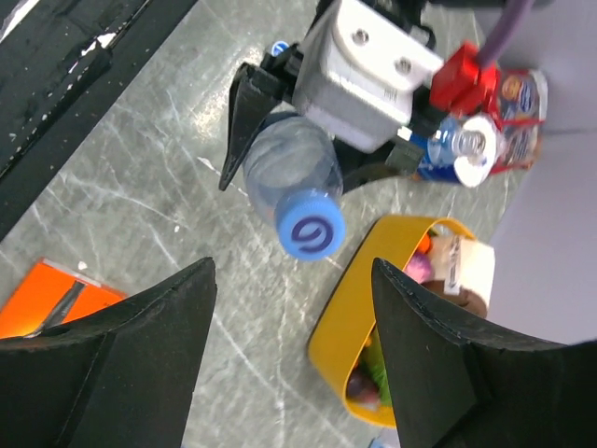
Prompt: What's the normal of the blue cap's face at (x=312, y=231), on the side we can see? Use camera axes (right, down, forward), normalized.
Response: x=0.09, y=0.42, z=-0.90

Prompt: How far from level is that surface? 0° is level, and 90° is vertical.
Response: 28°

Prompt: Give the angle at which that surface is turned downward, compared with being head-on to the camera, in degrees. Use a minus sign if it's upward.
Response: 26

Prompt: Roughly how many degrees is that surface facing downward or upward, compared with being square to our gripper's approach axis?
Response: 26° upward

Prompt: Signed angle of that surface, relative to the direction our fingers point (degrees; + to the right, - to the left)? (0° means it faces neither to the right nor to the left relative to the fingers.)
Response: 8

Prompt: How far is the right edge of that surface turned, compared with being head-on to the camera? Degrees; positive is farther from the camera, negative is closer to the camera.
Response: 8

